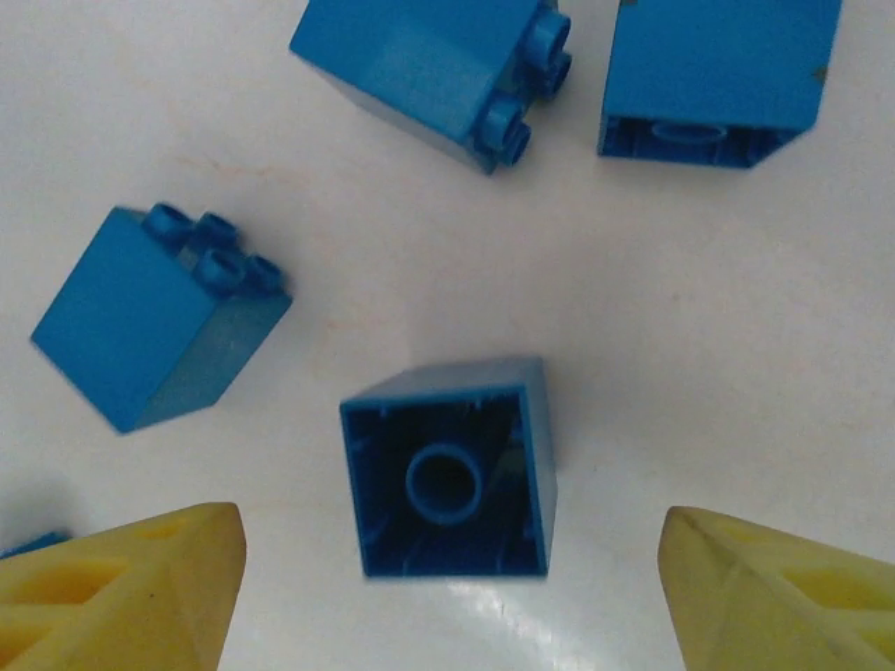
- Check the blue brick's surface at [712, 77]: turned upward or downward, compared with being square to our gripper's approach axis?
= Up.
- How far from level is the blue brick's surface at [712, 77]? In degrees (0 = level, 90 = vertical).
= 0°.
